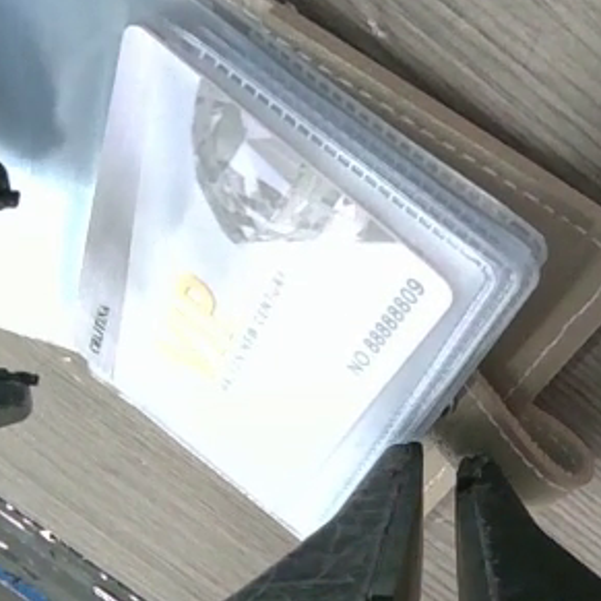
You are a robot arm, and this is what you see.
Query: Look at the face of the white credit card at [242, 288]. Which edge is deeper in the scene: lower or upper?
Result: the lower edge
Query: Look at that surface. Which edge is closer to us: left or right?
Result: the right edge
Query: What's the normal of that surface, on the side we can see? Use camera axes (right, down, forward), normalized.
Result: x=-0.56, y=0.57, z=-0.60
